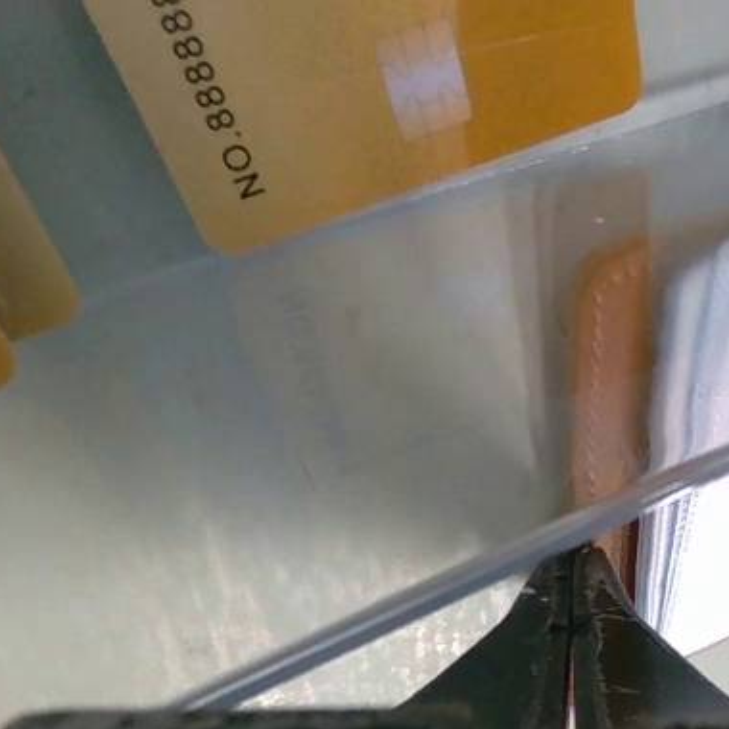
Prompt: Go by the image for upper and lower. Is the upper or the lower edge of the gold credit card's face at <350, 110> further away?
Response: lower

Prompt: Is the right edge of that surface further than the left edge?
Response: yes

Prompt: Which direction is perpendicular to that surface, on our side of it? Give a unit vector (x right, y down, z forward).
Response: (0.26, 0.46, -0.85)

